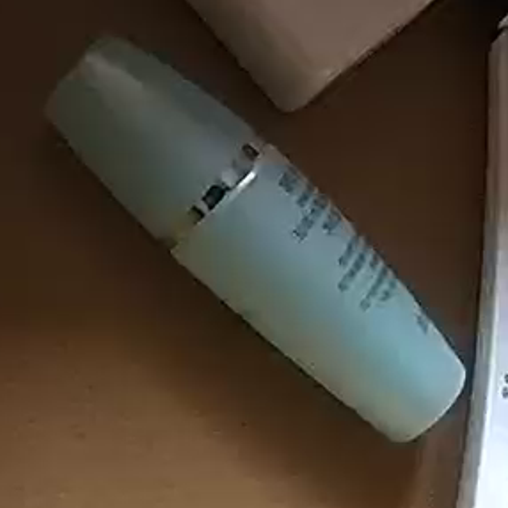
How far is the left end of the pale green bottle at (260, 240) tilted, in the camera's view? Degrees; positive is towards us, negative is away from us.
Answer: 5
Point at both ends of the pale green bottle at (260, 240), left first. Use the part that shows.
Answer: (69, 68) and (440, 420)
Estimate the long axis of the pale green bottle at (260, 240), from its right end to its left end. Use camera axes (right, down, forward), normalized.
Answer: (-0.73, -0.68, -0.09)
